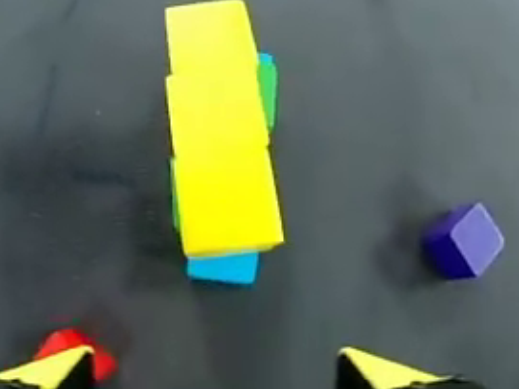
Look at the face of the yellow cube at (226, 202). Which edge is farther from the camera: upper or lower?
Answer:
upper
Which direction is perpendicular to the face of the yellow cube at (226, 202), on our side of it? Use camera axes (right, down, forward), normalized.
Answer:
(0.10, -0.23, -0.97)
